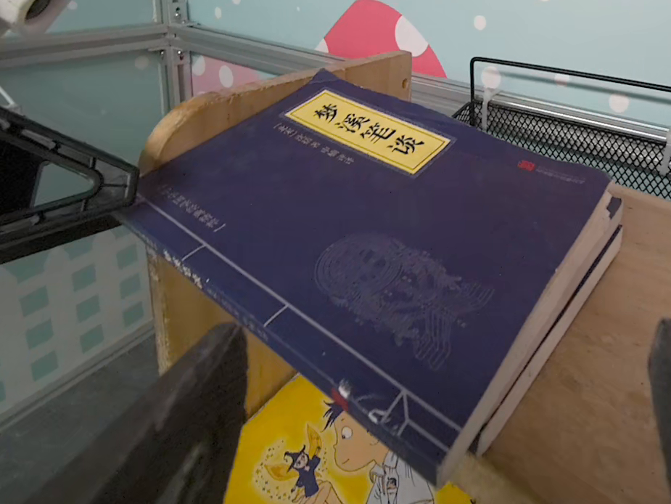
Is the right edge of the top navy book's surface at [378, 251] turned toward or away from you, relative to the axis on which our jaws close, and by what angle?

1° toward me

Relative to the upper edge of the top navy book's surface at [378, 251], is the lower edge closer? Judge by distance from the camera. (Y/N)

Y

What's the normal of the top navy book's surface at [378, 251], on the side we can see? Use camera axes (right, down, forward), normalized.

[-0.13, -0.75, -0.65]

